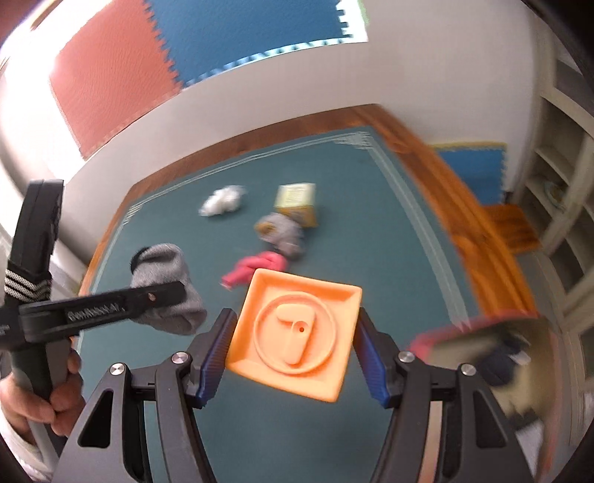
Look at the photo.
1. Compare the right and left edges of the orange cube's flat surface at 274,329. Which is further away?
The left edge.
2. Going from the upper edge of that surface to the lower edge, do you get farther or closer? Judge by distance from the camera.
Closer.
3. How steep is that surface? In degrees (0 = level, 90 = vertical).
10°.
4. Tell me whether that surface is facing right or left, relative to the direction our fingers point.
Left.
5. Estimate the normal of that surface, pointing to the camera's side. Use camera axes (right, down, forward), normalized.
x=-0.14, y=-0.51, z=-0.85
